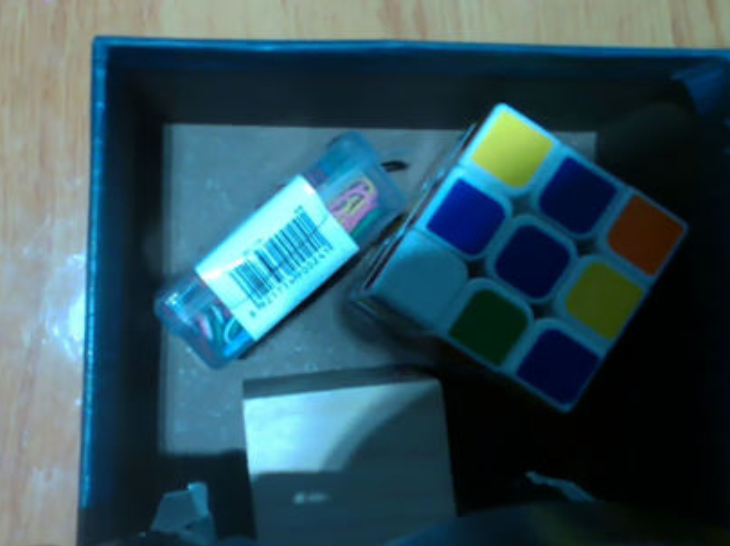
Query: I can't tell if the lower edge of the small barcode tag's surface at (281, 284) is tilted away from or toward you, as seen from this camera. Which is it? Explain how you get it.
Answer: Normal (right, down, forward): [0.36, 0.18, -0.91]
Result: away
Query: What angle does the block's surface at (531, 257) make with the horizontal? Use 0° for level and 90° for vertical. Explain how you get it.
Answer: Normal (right, down, forward): [0.15, -0.07, -0.99]
Up: [0.15, -0.06, -0.99]
Result: 1°
